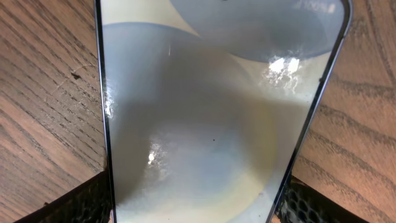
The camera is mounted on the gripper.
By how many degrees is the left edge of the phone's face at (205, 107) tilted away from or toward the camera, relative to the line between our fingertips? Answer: 1 deg away
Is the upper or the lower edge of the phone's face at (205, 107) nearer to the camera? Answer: Upper
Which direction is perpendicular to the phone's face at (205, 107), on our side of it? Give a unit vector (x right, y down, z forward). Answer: x=-0.01, y=0.38, z=-0.92
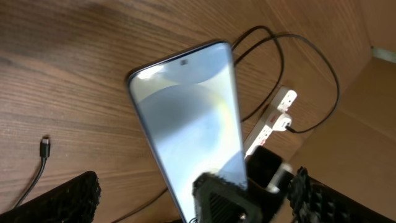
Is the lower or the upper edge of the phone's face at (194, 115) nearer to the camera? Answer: Upper
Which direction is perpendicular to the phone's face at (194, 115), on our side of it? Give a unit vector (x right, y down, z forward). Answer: x=0.50, y=0.36, z=-0.79
